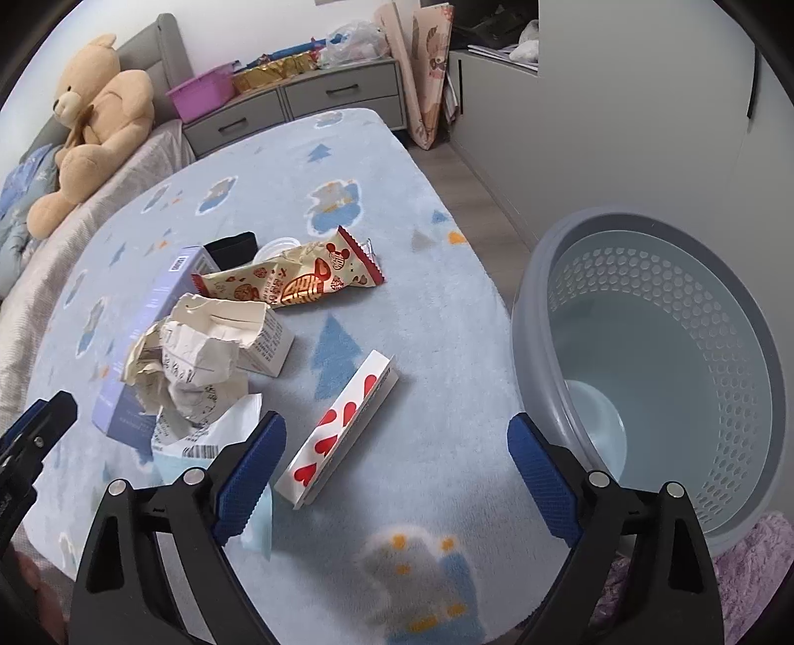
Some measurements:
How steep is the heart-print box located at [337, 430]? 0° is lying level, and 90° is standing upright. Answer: 2°
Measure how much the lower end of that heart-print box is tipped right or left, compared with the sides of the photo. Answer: 35° left
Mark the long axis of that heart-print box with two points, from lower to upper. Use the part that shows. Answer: [285, 503] and [388, 357]
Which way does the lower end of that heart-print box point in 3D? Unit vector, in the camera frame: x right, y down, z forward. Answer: [-0.52, 0.72, -0.45]
